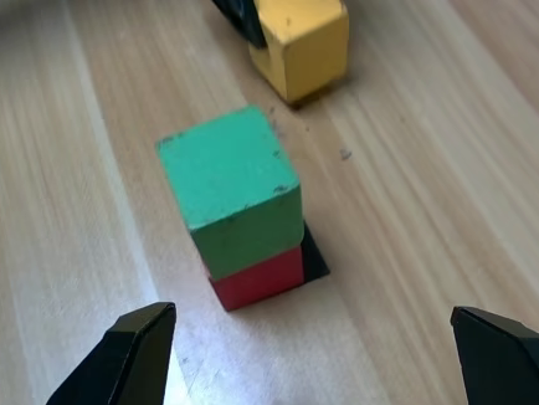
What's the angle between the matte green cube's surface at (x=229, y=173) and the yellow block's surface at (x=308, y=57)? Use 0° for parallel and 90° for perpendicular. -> 88 degrees.
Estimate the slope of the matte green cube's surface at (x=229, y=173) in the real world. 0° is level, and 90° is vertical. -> 0 degrees.
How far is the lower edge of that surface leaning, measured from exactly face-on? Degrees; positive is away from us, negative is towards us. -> -39
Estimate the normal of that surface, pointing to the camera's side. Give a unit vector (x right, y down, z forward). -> x=-0.12, y=-0.57, z=-0.81
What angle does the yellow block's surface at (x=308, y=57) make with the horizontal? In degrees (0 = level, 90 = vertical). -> 88 degrees.
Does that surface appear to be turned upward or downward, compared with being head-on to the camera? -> Downward.
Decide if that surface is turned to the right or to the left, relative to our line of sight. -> To the right.
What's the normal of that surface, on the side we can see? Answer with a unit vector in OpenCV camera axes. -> x=0.48, y=0.67, z=-0.57
